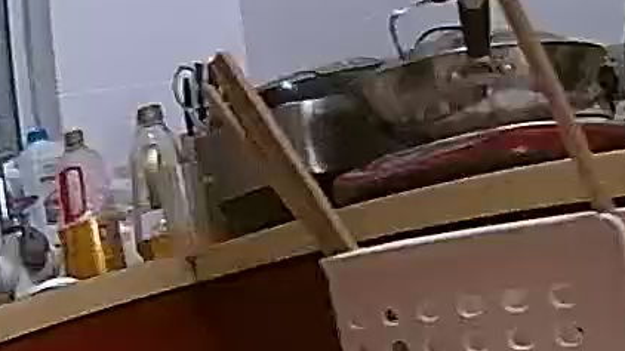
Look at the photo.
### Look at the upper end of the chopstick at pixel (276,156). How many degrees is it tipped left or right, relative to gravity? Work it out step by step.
Ends: upper (210,58); lower (344,255)
Axis, lower to upper (right, down, forward): x=-0.56, y=-0.83, z=0.02
Up: x=-0.18, y=-0.98, z=0.09
Result: 24 deg left.

